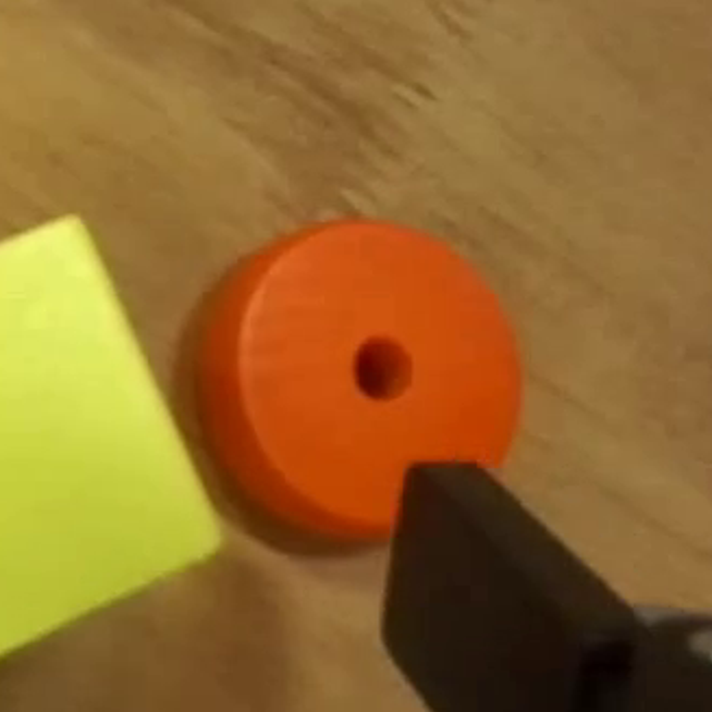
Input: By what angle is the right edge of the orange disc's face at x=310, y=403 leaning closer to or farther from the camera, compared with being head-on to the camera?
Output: 27 degrees farther from the camera.
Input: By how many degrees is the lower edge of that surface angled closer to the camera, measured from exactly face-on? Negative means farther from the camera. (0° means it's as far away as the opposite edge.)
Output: 8
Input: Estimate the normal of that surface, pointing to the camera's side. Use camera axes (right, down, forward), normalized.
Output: [0.47, -0.15, -0.87]
